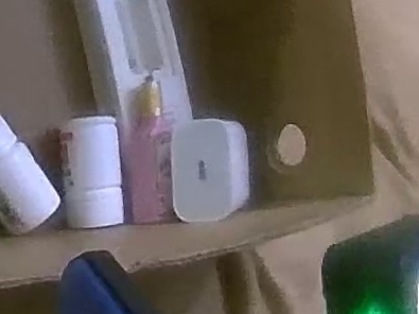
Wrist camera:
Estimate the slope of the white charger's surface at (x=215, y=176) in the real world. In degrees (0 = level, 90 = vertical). 54°
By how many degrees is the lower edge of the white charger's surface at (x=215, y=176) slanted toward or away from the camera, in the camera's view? 3° away
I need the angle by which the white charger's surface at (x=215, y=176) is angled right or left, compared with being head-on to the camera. 9° left
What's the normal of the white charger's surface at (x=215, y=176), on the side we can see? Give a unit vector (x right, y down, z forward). x=-0.17, y=0.03, z=-0.99
